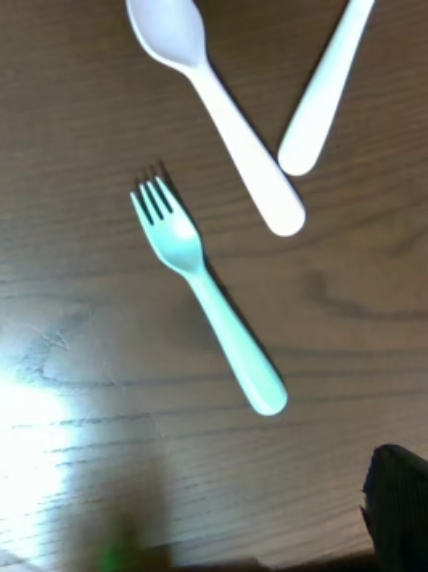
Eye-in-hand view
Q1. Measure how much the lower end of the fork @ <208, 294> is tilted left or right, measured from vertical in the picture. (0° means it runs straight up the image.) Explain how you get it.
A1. Ends: lower <278, 411>; upper <141, 183>
Result: 31 deg right

